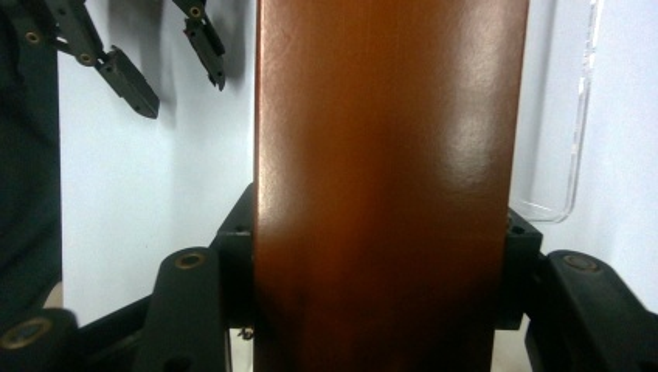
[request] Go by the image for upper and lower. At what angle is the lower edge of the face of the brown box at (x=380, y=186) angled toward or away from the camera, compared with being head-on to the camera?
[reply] away by 9°
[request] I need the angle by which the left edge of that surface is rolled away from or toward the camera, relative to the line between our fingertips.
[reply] away by 2°
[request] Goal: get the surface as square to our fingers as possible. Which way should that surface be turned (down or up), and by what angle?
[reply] turn it down by 9°
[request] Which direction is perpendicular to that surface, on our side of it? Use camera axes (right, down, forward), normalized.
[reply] [-0.02, 0.15, -0.99]
